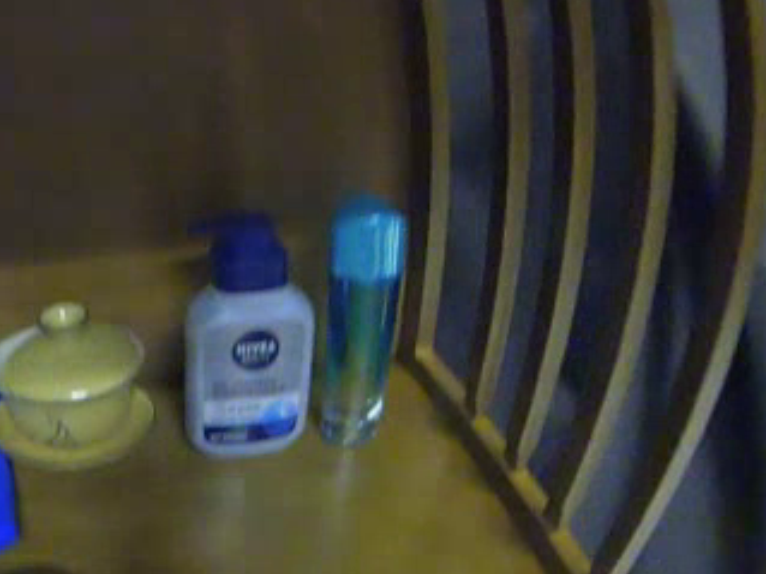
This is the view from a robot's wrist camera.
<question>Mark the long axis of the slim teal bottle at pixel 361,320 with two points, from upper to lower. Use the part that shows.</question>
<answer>369,195 and 342,444</answer>
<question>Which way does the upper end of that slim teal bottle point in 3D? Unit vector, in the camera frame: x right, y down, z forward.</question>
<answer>(0.09, -0.89, -0.45)</answer>
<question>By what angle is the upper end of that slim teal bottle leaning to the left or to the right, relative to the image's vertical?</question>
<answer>Right by 6 degrees</answer>
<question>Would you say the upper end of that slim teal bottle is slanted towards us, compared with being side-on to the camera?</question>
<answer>Yes</answer>
